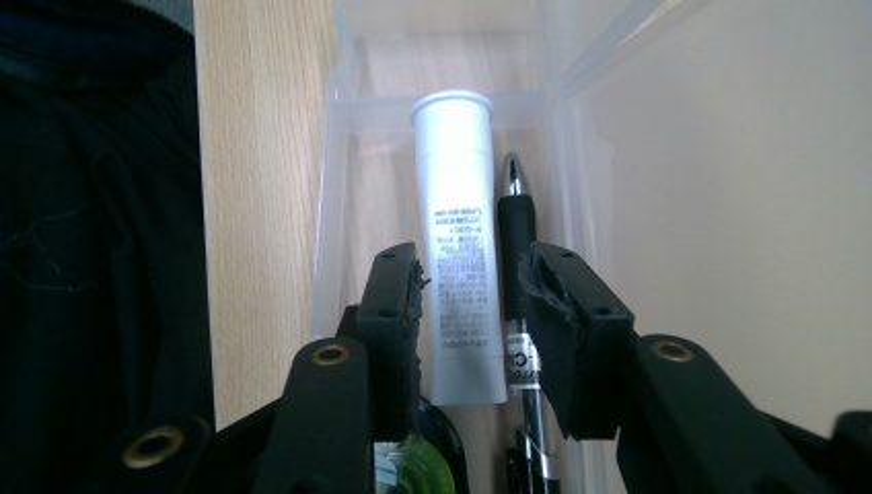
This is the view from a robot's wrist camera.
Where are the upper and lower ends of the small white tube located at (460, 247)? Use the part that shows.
(449, 92) and (472, 403)
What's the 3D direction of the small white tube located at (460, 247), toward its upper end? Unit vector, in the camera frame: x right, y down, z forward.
(-0.06, -0.99, 0.15)
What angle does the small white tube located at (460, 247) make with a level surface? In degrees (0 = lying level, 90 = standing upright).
6°
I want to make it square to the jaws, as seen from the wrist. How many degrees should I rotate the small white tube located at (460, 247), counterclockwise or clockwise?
turn it 4° clockwise
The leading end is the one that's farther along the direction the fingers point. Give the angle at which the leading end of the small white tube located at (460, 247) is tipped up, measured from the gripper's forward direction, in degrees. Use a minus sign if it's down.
63
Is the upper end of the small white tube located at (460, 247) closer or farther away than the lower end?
farther away
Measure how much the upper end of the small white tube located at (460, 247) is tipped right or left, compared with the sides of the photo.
4° left
